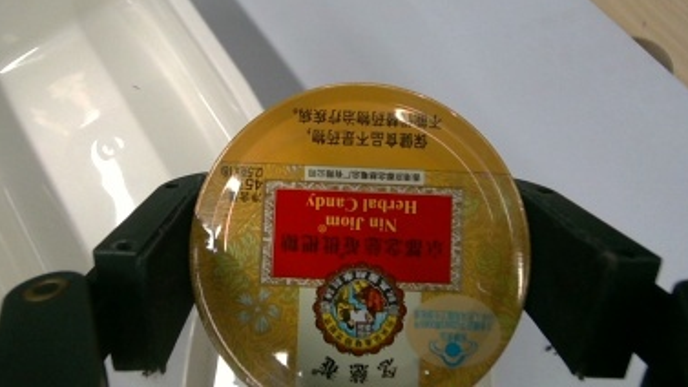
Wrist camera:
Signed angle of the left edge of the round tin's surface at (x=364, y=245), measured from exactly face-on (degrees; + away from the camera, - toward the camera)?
-6
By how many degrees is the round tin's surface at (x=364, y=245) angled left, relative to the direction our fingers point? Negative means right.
2
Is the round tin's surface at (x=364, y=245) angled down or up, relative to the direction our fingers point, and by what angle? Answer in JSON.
{"direction": "up", "degrees": 26}
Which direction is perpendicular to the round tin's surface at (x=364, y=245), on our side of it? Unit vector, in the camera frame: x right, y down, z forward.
(0.06, -0.09, -0.99)
